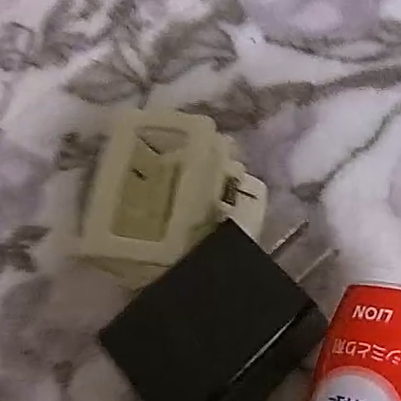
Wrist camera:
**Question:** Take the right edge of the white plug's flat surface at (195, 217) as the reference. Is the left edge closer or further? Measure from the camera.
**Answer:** further

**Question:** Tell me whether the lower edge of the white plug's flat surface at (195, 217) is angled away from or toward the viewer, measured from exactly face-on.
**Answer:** toward

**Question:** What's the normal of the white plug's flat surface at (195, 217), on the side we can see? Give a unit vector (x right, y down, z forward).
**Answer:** [-0.17, -0.44, -0.88]

